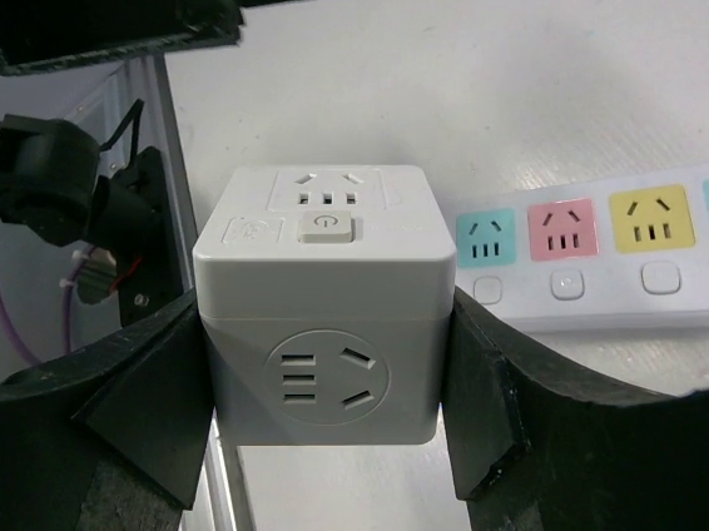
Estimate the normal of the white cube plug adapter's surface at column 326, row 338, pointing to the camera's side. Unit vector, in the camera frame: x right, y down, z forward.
(0.01, 0.47, -0.88)
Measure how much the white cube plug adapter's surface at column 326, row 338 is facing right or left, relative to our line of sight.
3° left
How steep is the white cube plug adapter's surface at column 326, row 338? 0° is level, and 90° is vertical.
55°
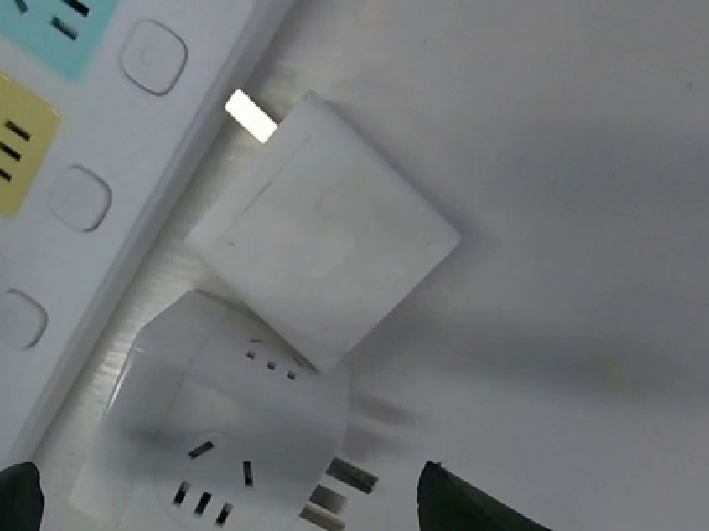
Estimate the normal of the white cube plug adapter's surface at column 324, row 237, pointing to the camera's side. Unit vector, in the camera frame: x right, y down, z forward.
(0.01, 0.15, -0.99)
